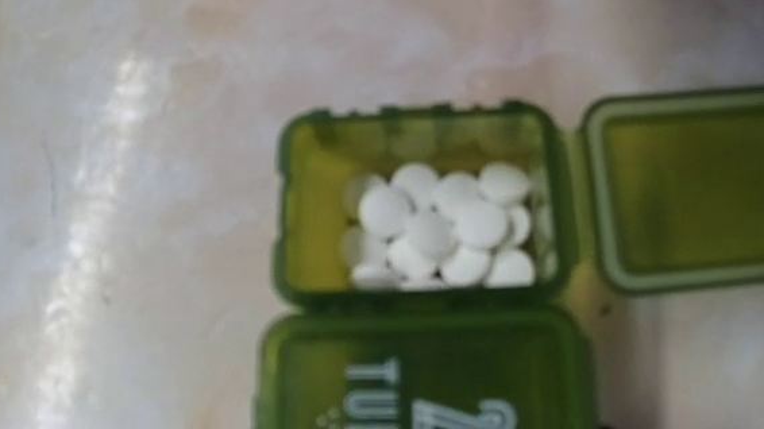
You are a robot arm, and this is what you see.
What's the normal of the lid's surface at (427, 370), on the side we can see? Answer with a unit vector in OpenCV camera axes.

(-0.12, -0.25, -0.96)

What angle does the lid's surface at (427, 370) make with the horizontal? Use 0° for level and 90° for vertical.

4 degrees

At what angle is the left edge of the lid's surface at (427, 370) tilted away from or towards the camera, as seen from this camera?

3 degrees away

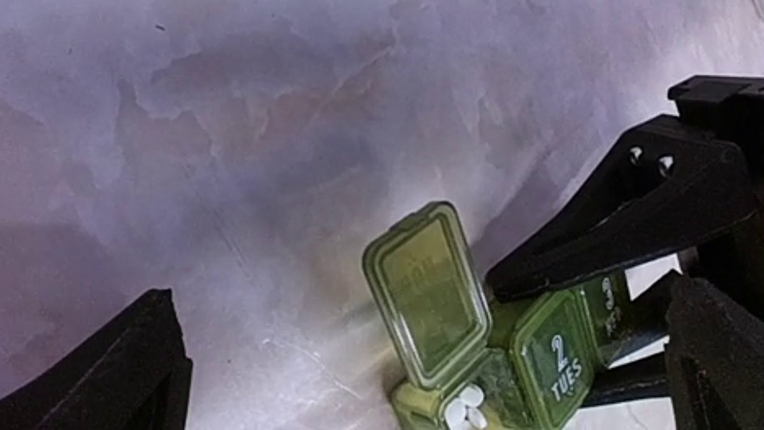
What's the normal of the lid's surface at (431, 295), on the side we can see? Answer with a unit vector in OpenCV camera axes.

(0.62, 0.09, -0.78)

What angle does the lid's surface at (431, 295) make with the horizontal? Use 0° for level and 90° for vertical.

6 degrees

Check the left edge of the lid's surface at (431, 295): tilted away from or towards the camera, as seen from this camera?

towards

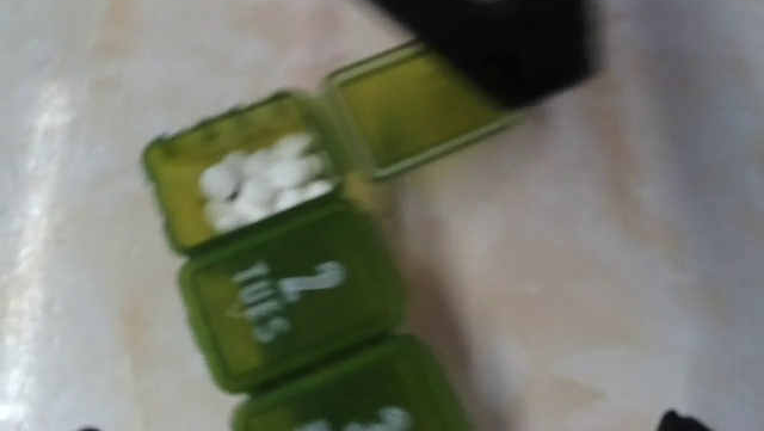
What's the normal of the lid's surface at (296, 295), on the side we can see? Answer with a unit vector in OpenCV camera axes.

(0.05, -0.30, -0.95)

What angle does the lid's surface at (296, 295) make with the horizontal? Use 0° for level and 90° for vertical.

1 degree

